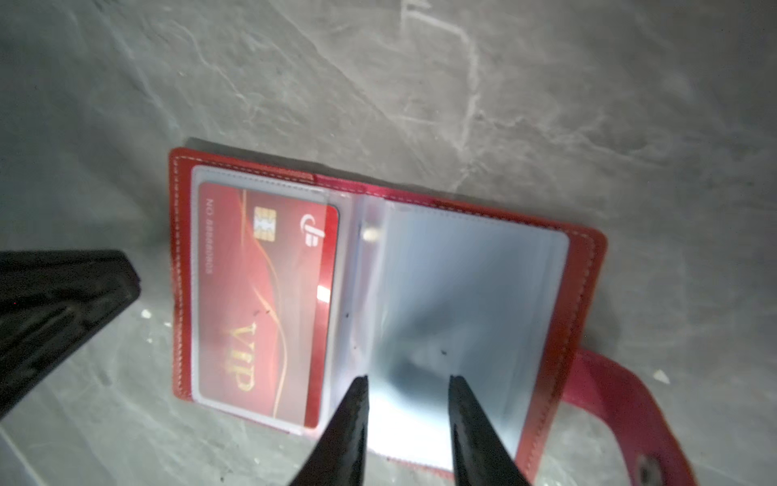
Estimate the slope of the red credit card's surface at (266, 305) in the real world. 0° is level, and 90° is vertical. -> 1°.
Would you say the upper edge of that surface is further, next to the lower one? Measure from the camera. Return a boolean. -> False
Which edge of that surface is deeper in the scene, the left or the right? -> The left edge.
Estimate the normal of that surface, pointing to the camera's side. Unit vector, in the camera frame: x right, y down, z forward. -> x=-0.19, y=0.20, z=-0.96
